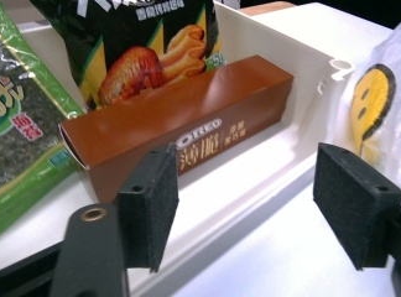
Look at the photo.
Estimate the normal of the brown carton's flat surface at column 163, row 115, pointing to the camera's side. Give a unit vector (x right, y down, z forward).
(0.04, -0.67, -0.74)
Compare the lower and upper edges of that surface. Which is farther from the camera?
The upper edge
